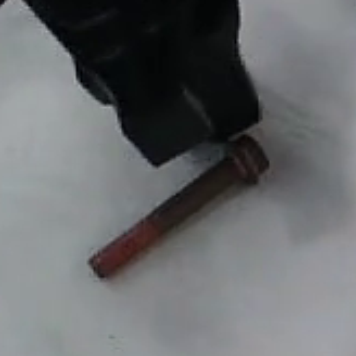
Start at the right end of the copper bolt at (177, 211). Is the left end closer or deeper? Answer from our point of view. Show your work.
Ends: left (94, 272); right (263, 149)
Axis, right to left (right, down, forward): [-0.79, 0.56, -0.26]
Result: Closer
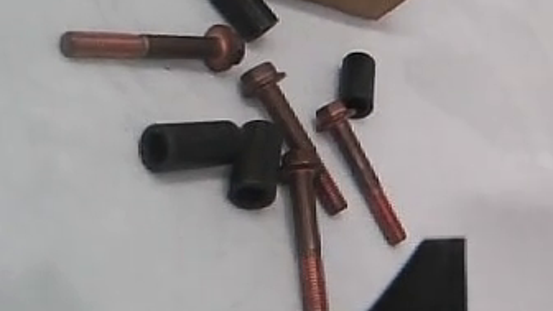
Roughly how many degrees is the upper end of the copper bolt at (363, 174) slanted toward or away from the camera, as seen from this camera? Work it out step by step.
Ends: upper (328, 106); lower (399, 243)
Axis, lower to upper (right, down, forward): [-0.44, -0.89, 0.11]
Result: 3° away
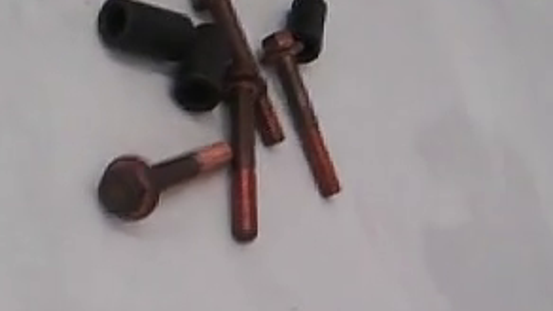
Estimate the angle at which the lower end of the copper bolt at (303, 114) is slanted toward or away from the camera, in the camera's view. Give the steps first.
Ends: lower (332, 195); upper (274, 33)
Axis, upper to lower (right, down, forward): [0.33, 0.93, -0.17]
Result: 11° toward
